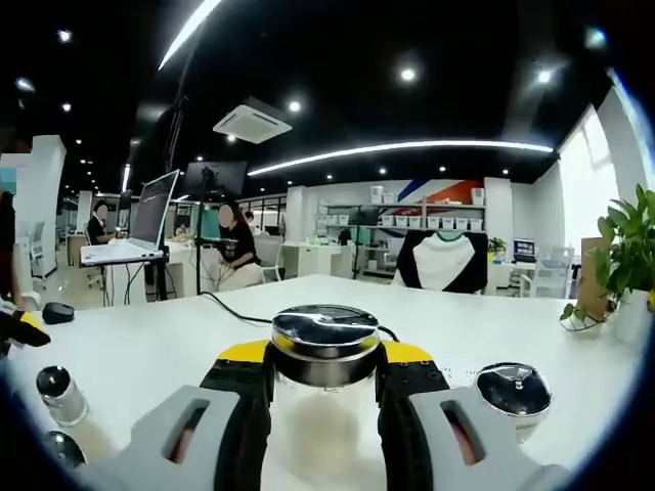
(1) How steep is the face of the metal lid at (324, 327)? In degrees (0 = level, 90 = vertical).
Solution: 4 deg
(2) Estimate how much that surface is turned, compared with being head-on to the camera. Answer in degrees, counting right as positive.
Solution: 4
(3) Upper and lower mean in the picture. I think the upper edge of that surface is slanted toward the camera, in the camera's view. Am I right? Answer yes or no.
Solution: No
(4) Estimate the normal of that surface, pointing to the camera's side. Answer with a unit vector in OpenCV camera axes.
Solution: x=0.04, y=-0.99, z=-0.11
